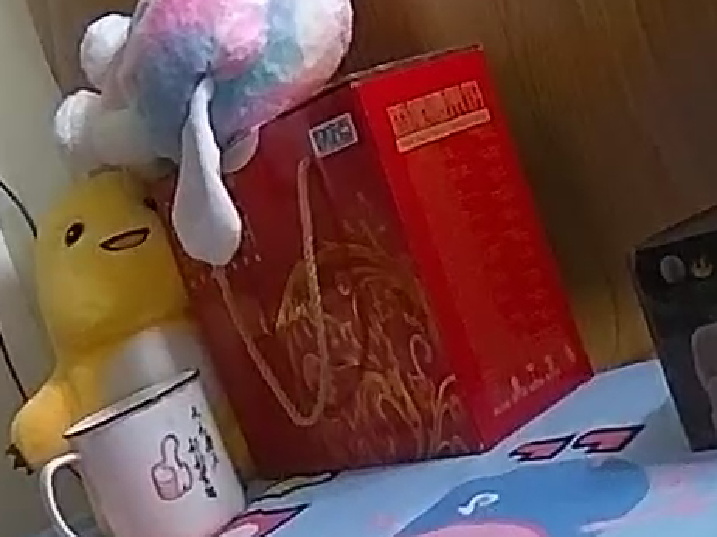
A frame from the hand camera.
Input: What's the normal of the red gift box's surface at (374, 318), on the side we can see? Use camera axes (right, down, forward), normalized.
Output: [-0.68, 0.31, -0.66]
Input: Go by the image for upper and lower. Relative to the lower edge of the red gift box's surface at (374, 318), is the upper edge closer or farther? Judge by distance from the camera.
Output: closer
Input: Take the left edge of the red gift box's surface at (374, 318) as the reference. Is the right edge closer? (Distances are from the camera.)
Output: yes
